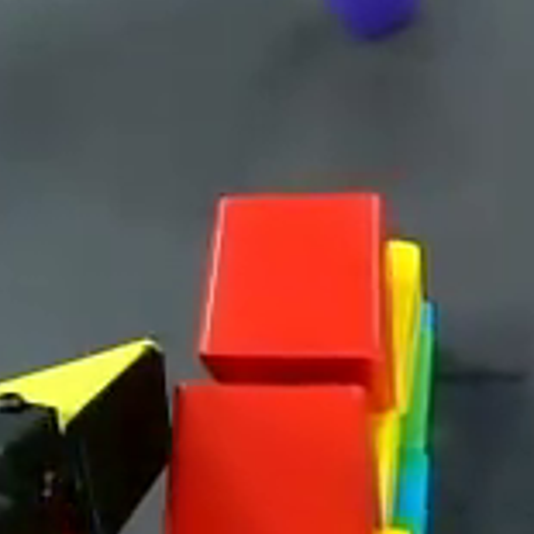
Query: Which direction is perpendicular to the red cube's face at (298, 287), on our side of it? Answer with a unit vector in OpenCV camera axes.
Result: [-0.20, -0.49, -0.85]
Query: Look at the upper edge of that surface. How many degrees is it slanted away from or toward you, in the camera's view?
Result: Away by 28 deg
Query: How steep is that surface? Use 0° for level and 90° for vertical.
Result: 1 deg
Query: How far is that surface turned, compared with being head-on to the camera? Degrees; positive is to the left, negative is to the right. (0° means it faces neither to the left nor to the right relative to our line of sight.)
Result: 11
